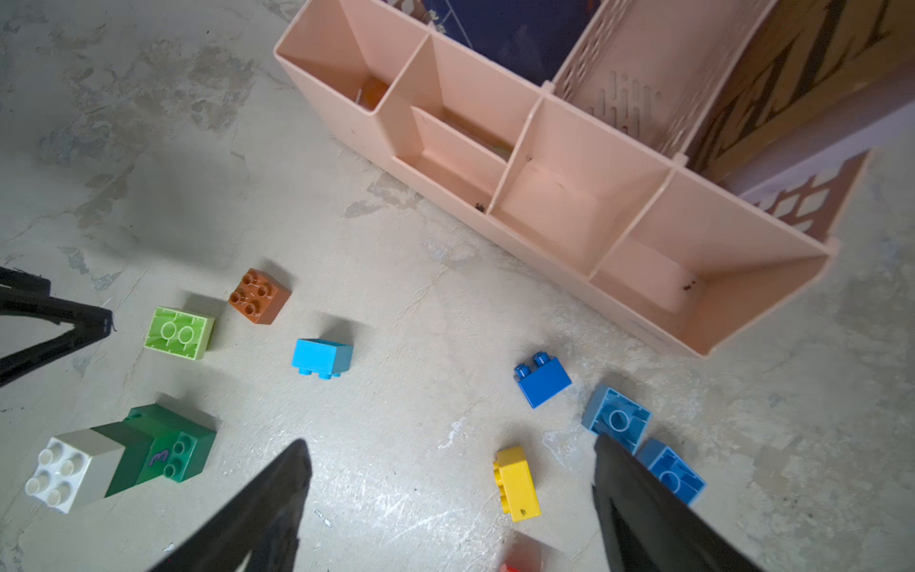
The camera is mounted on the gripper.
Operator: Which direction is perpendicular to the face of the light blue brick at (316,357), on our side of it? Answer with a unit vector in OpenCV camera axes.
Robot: x=-0.07, y=-0.16, z=-0.99
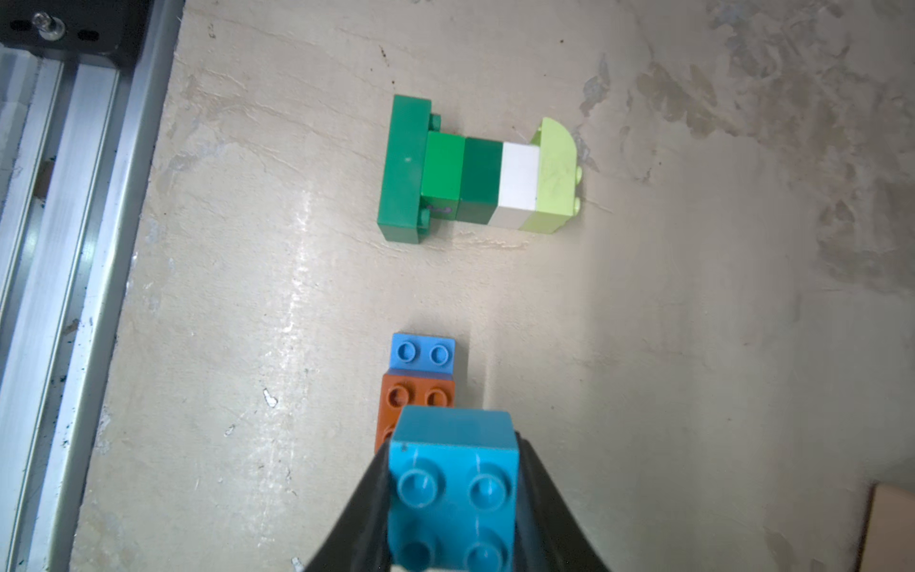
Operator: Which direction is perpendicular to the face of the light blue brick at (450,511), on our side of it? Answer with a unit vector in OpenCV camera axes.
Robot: x=0.01, y=-0.04, z=-1.00
